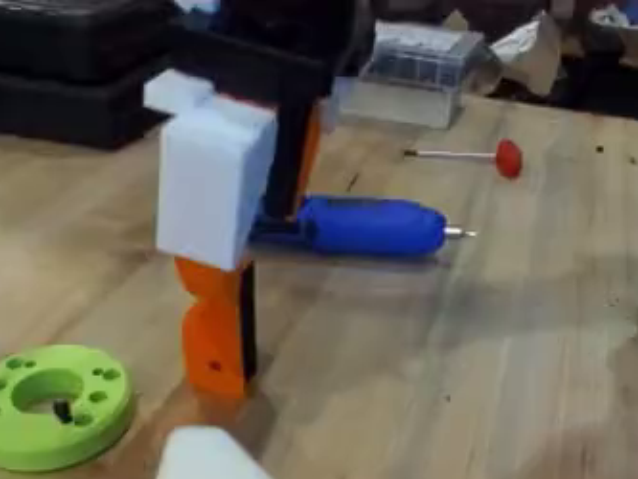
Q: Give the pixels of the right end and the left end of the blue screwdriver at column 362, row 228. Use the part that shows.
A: column 474, row 228 and column 251, row 227
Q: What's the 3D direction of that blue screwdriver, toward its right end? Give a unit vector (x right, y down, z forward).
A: [1.00, 0.00, -0.09]
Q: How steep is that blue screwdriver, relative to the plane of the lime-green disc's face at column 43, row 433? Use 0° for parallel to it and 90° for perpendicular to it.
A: 4 degrees
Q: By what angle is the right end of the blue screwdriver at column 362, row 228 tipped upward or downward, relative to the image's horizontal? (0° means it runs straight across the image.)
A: 0 degrees
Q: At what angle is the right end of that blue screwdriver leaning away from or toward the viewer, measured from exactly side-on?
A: toward the viewer by 2 degrees
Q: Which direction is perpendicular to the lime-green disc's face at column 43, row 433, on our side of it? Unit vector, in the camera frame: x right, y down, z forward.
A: [0.03, -0.87, -0.49]
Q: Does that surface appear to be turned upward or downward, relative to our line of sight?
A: upward
